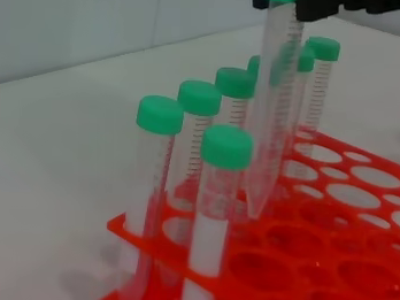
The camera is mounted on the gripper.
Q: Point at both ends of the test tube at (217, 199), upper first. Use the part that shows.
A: (232, 126) and (201, 275)
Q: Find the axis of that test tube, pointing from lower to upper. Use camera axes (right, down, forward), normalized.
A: [0.18, -0.86, -0.47]
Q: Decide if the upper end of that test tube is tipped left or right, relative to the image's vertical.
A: Right
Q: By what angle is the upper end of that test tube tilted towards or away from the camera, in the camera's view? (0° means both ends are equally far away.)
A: Towards the camera by 32°
